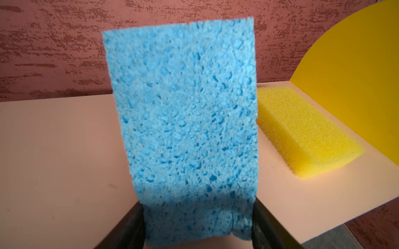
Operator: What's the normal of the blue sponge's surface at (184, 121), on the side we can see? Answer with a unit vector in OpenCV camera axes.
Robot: x=0.04, y=0.19, z=-0.98
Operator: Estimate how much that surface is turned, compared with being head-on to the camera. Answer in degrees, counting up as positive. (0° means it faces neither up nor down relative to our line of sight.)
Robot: -10
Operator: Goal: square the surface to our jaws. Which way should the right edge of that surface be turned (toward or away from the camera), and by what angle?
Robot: Turn it toward the camera by 1 degree.
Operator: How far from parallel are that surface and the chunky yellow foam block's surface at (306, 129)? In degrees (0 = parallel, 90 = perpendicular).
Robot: 55 degrees.
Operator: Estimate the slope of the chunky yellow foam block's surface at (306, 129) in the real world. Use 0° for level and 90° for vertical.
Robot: 1 degree.
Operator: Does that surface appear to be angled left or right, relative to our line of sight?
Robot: Right.
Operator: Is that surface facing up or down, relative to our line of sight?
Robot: Up.
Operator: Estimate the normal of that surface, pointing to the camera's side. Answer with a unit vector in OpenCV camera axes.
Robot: x=0.10, y=-0.69, z=-0.71
